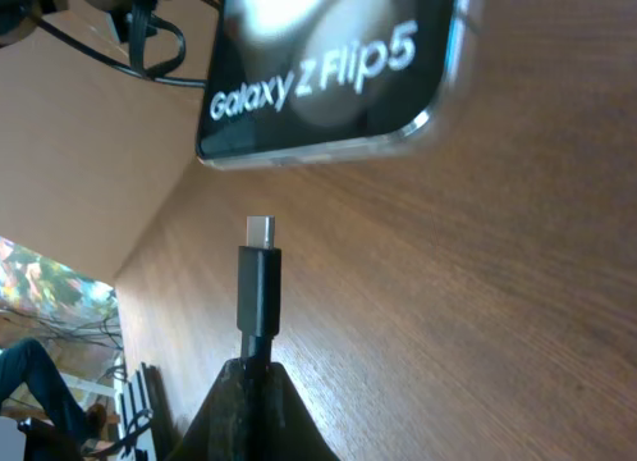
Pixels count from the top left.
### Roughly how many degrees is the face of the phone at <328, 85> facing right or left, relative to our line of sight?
Left by 44°.

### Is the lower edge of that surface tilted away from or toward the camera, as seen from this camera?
Toward the camera.

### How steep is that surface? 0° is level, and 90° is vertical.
19°.

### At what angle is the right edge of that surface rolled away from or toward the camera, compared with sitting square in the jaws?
Toward the camera by 48°.

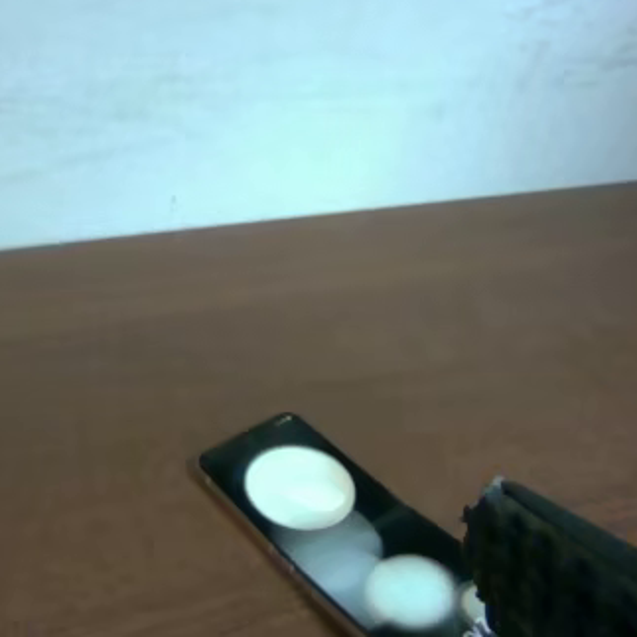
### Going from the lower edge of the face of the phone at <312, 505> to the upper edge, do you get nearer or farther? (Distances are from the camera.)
Farther.

